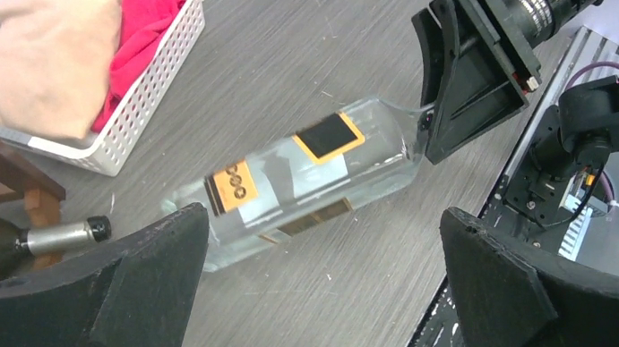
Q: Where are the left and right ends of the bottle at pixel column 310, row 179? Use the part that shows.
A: column 180, row 245 and column 436, row 115
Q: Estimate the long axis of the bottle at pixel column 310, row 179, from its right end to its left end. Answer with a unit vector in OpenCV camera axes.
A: (-0.89, 0.45, 0.04)
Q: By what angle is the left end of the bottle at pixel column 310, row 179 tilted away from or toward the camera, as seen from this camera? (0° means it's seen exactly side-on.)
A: Away from the camera by 3°.
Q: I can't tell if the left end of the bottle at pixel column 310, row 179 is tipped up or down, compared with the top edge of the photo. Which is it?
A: Down.
